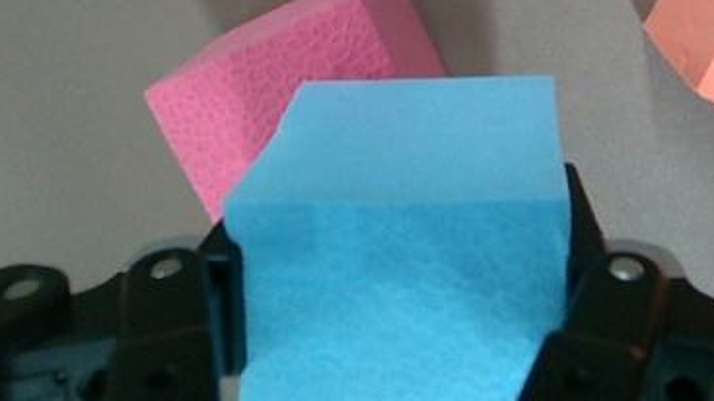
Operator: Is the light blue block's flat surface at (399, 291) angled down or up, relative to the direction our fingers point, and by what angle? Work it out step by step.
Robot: Normal (right, down, forward): x=-0.19, y=0.45, z=-0.87
Fingers: x=0.13, y=-0.40, z=0.91
Result: down by 3 degrees
